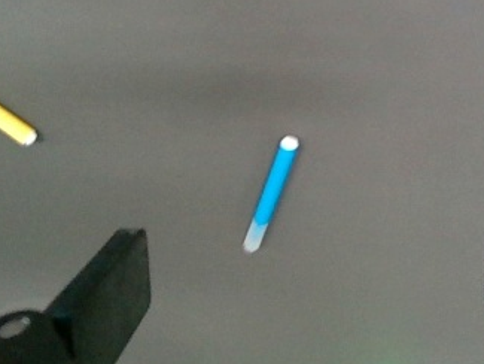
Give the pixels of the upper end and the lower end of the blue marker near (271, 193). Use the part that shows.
(293, 136) and (248, 253)
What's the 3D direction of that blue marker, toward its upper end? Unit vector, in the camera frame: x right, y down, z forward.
(0.25, -0.74, -0.62)
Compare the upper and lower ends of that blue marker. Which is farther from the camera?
lower
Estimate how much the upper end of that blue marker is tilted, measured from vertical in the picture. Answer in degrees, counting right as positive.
21
